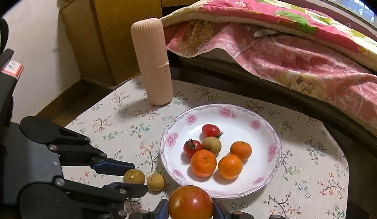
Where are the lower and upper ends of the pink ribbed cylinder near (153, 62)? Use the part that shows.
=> (162, 106) and (145, 19)
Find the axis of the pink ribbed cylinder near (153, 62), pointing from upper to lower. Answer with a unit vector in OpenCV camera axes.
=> x=0.07, y=0.78, z=0.62
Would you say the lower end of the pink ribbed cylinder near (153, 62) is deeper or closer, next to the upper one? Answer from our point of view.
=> Deeper
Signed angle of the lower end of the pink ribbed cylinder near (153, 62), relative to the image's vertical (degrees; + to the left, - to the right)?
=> -12
